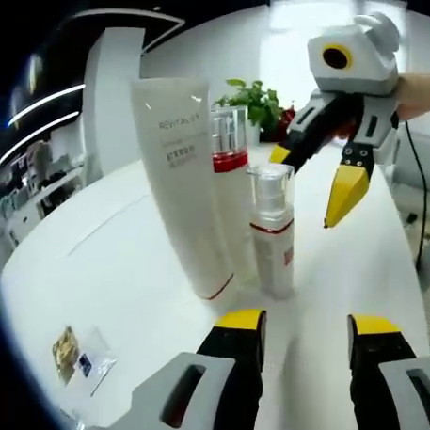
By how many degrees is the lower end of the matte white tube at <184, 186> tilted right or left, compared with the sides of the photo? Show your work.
Ends: lower <217, 297>; upper <176, 72>
Result: 10 degrees right.
